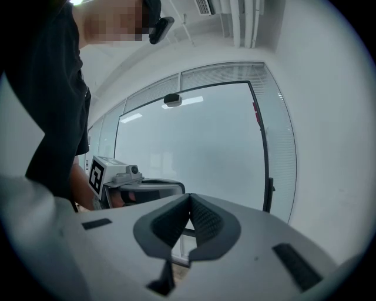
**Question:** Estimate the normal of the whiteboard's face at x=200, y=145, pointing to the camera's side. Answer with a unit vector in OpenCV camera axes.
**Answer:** x=-0.34, y=-0.10, z=-0.94

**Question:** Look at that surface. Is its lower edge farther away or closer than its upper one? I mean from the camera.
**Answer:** Closer

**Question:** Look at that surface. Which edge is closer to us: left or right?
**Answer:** Right

